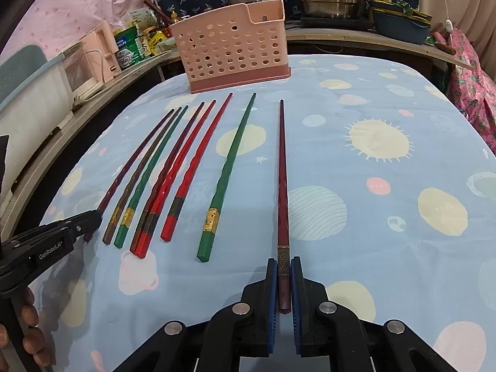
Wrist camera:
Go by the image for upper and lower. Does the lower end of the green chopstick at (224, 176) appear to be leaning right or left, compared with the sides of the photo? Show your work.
Ends: lower (201, 261); upper (255, 93)
Result: left
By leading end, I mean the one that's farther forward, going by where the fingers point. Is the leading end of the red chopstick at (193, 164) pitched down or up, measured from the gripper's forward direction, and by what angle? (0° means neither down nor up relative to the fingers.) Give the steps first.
Ends: upper (232, 93); lower (164, 240)
Axis, lower to upper (right, down, forward): x=0.15, y=-0.74, z=0.66
Fingers: x=0.16, y=-0.14, z=0.98
Result: 39 deg up
